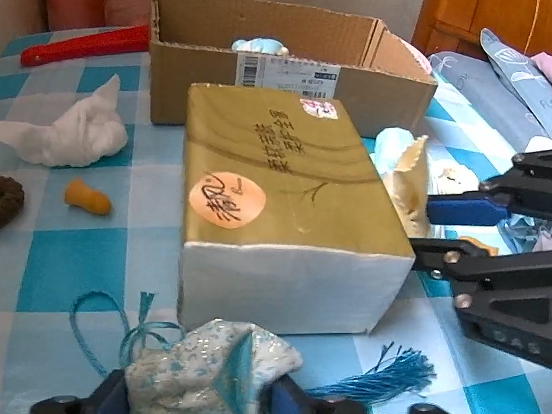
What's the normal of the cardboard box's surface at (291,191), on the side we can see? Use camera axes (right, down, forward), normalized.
[0.20, -0.72, -0.66]
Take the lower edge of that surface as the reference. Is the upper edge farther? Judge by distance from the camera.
yes
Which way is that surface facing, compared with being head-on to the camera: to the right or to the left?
right
